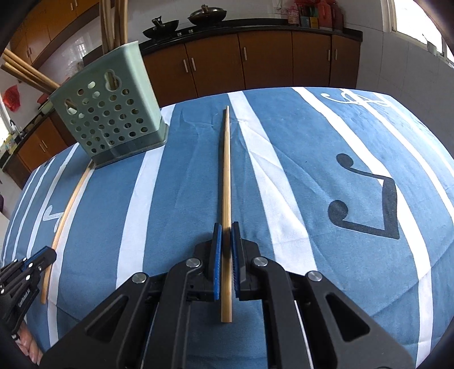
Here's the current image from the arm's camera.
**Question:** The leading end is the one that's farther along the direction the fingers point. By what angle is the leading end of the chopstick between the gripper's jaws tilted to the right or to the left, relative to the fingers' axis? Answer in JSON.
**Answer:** {"direction": "none", "degrees": 0}

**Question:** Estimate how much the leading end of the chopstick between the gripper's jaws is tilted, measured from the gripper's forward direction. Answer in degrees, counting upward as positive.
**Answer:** 36

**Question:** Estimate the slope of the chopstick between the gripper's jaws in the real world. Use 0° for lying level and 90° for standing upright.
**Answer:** 1 deg.

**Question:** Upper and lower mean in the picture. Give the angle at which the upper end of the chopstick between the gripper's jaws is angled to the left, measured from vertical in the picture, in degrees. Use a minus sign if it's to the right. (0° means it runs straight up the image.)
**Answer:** 0

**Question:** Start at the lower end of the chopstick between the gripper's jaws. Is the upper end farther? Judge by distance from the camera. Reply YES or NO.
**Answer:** YES

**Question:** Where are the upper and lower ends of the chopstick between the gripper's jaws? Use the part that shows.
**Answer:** x=226, y=106 and x=226, y=322

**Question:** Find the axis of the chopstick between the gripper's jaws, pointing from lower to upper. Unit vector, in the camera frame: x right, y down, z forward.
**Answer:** (0.00, -0.78, 0.63)

